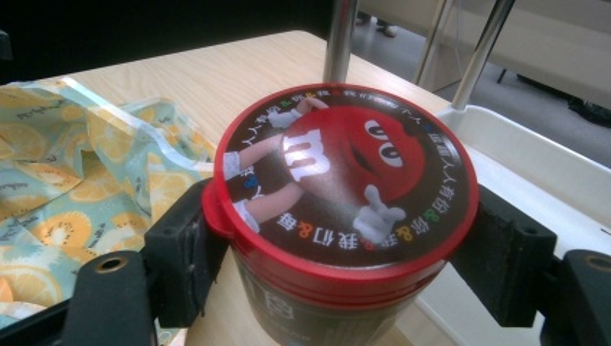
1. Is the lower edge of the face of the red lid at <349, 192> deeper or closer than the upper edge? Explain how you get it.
Normal (right, down, forward): (0.06, -0.63, -0.78)
Result: closer
